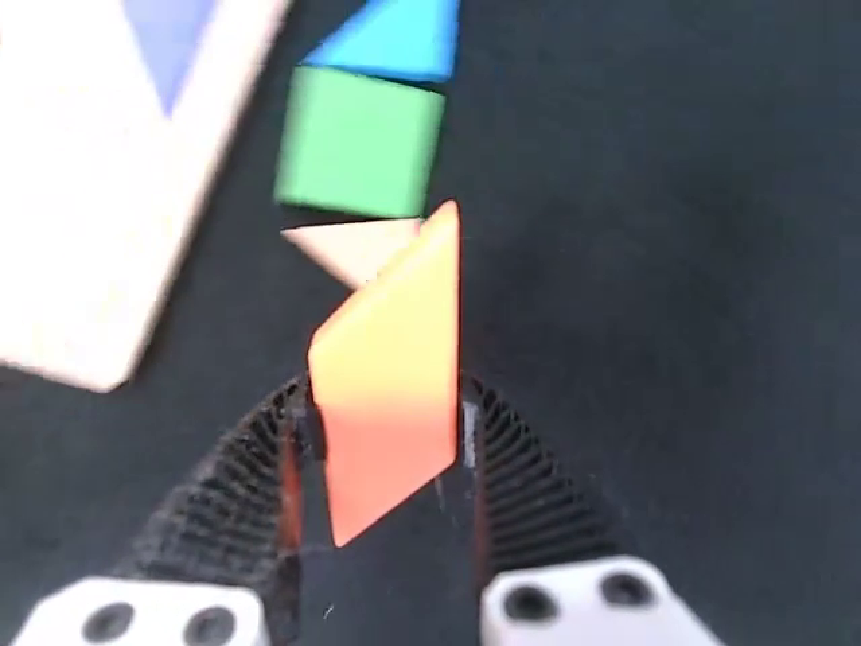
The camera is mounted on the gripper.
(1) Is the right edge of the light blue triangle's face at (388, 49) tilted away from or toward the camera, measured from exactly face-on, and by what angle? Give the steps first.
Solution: Normal (right, down, forward): (0.19, 0.09, -0.98)
Result: 8 deg away.
